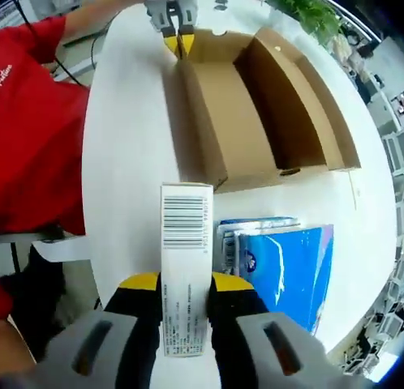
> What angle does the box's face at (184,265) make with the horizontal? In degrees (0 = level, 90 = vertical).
2 deg
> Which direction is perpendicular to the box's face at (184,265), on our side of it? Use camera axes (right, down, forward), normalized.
x=0.17, y=-0.14, z=-0.98
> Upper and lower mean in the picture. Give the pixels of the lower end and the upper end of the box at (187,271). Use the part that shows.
(183,356) and (189,184)
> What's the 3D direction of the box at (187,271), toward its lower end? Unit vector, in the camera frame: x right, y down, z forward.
x=-0.01, y=0.99, z=-0.14
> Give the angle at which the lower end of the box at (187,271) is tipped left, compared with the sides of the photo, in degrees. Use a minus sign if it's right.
2
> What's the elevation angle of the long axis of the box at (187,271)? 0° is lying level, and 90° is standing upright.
2 deg
